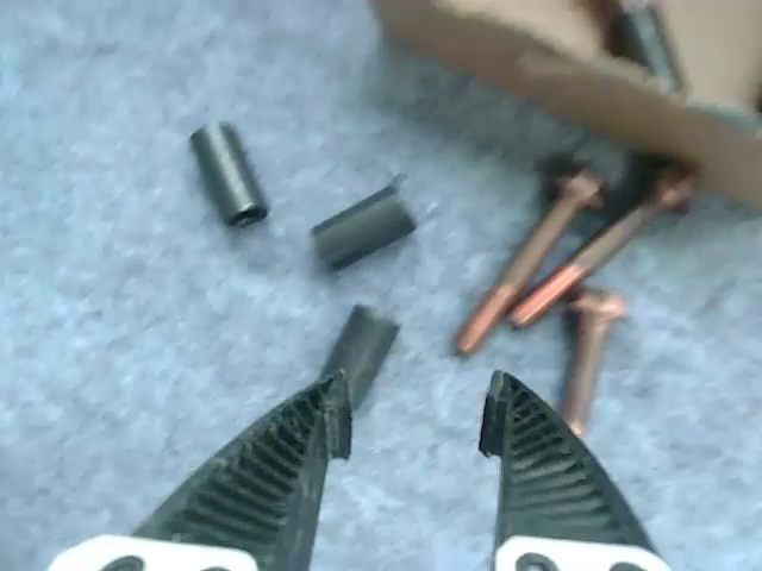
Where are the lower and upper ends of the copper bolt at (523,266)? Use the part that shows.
(459,353) and (592,173)
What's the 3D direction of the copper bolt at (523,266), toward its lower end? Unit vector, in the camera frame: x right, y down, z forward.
x=-0.57, y=0.81, z=0.12
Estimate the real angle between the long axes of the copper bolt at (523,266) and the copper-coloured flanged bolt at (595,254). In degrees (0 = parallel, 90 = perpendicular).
14 deg
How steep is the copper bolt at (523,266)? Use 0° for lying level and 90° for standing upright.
5 deg
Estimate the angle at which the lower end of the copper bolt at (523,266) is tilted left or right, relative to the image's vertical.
Left by 36 deg
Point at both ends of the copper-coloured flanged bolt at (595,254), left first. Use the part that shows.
(512,322) and (688,177)
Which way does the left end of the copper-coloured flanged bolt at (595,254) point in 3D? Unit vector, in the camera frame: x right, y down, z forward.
x=-0.75, y=0.65, z=0.14
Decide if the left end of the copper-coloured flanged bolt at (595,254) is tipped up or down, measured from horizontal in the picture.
Down
